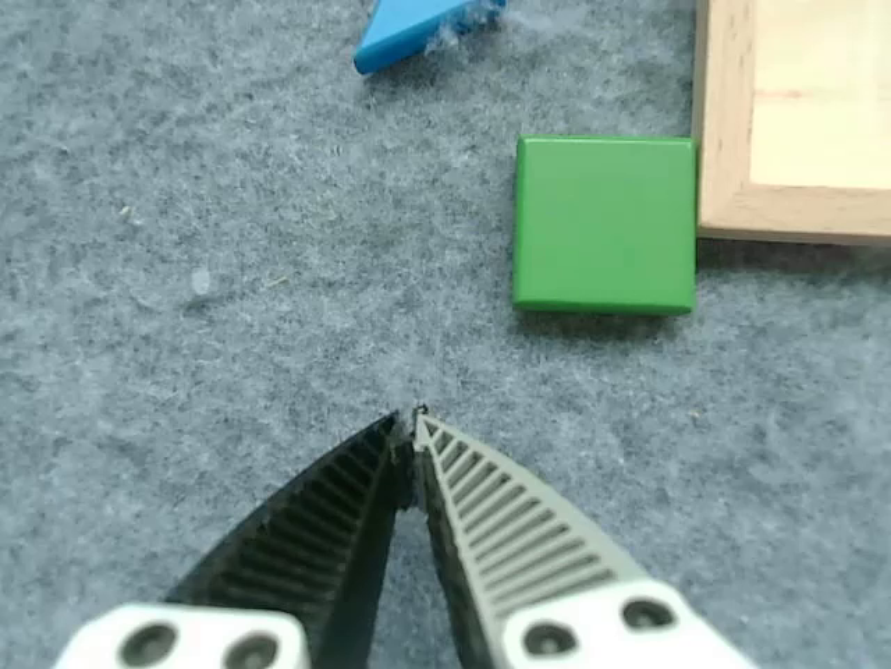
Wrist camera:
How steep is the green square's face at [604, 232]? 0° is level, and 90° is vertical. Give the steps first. Normal (right, down, forward): x=-0.06, y=-0.07, z=-1.00
Up: x=-0.07, y=-0.06, z=-1.00
Result: 1°
